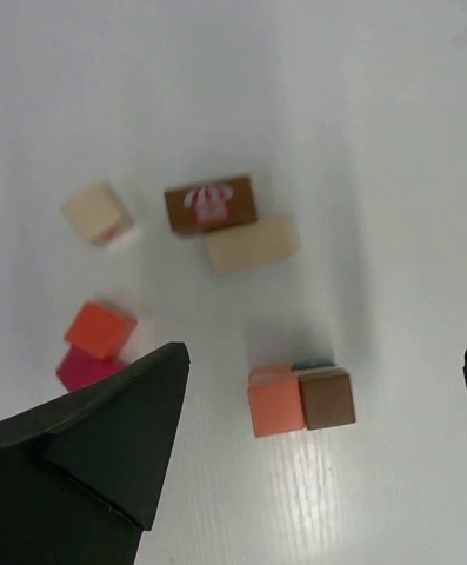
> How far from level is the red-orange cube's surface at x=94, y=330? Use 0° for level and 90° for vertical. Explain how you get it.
Normal (right, down, forward): [-0.07, -0.08, -0.99]
Up: [-0.09, -0.07, -0.99]
Result: 1°
